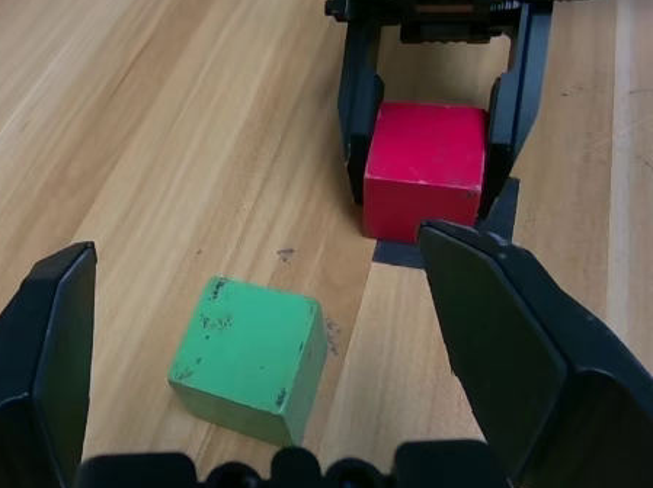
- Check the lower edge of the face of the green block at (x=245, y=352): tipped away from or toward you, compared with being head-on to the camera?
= Toward me.
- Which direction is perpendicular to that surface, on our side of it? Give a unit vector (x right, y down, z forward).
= (-0.05, -0.55, -0.84)
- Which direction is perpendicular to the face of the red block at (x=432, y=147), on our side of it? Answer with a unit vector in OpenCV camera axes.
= (-0.06, -0.54, -0.84)
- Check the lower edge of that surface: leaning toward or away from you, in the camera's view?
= Toward me.
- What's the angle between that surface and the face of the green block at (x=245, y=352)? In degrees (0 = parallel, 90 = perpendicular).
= 1°.
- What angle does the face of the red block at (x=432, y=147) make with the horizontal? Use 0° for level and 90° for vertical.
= 2°.
